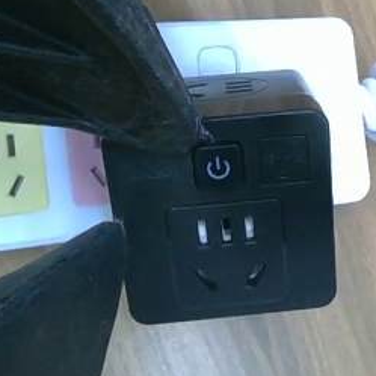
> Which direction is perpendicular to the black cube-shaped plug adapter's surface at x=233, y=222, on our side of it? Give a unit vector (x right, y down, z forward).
x=-0.02, y=0.35, z=-0.94
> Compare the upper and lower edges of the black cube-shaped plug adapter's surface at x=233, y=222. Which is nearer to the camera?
Upper.
